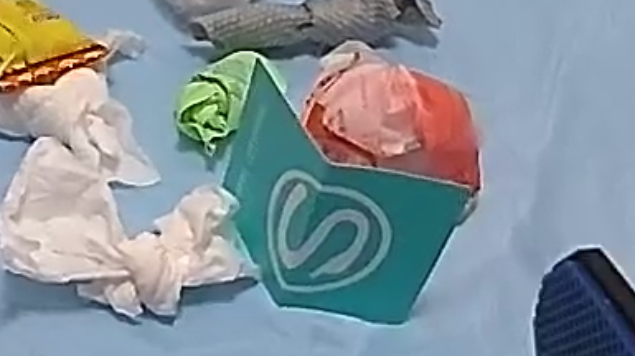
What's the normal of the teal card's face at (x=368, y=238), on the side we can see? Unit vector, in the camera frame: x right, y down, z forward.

x=-0.01, y=0.66, z=-0.75

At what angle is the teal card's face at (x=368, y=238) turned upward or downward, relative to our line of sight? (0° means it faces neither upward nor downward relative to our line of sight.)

45 deg down

